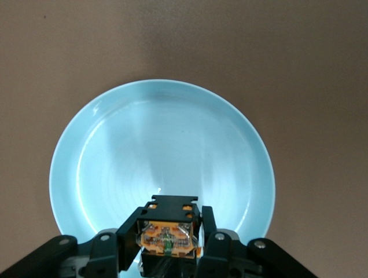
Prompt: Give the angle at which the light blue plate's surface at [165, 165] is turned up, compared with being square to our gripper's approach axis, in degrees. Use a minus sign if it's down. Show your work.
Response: Normal (right, down, forward): (-0.04, 0.14, -0.99)
Fingers: (0.02, -0.08, 1.00)
Result: -4

